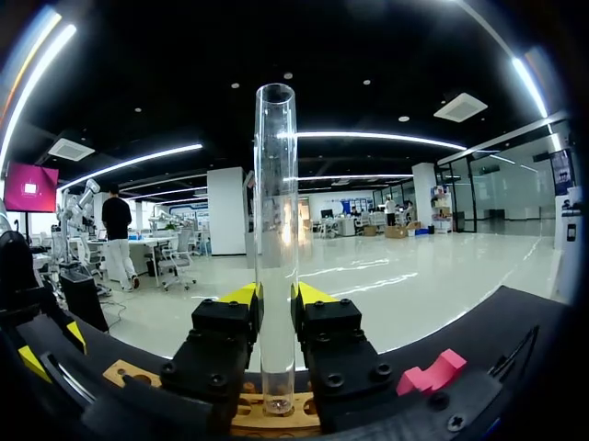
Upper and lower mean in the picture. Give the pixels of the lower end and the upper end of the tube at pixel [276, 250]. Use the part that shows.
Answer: [279, 413] and [276, 84]
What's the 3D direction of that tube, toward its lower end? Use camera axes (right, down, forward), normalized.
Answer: x=0.01, y=1.00, z=-0.02
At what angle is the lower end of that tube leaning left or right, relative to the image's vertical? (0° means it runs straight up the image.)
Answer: Right by 1 degree
